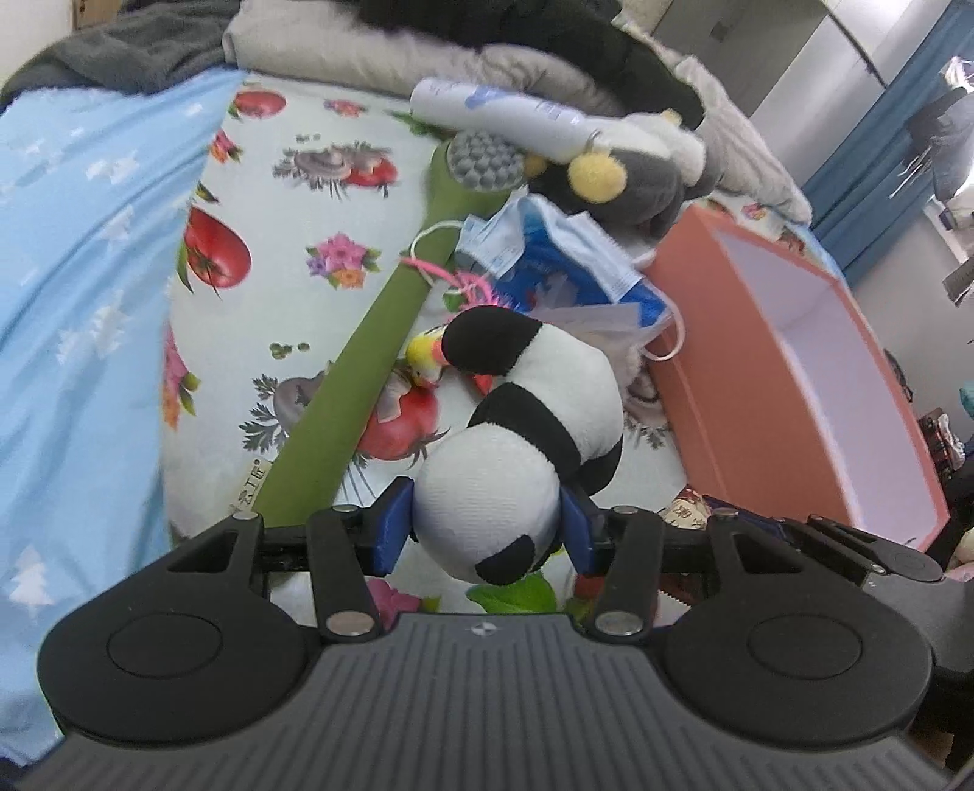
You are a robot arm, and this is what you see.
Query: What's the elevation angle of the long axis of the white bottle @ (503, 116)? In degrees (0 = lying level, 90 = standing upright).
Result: 19°
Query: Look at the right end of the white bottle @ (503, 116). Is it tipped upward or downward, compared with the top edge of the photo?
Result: Down
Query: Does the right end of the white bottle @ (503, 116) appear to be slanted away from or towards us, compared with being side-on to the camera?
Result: Towards
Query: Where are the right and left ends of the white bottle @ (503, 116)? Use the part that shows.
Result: (593, 144) and (411, 95)
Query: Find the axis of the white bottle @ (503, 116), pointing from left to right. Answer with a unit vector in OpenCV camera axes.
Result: (0.84, 0.47, -0.27)
